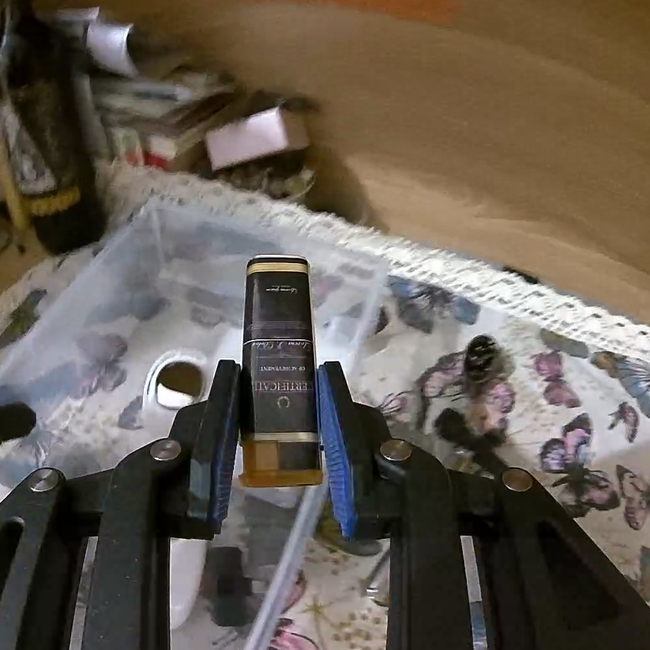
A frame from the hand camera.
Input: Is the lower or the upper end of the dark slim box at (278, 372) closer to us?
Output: the lower end
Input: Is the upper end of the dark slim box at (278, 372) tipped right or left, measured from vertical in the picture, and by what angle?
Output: left by 1°
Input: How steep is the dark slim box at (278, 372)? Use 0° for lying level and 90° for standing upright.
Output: 12°
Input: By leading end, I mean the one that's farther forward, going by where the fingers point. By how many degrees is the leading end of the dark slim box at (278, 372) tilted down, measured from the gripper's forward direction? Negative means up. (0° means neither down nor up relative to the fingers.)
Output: -41
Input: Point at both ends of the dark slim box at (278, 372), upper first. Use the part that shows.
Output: (275, 255) and (280, 487)
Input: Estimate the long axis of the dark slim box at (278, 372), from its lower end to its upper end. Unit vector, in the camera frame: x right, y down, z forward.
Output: x=-0.08, y=-0.89, z=0.45
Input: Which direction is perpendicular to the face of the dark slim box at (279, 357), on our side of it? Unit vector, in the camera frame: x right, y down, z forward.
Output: x=0.11, y=-0.46, z=-0.88
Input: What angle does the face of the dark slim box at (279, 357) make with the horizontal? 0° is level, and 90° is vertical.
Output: 12°
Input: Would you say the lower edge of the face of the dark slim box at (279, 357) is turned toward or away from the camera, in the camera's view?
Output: toward the camera
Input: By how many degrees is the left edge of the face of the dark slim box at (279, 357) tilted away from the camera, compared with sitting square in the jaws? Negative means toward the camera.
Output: 0
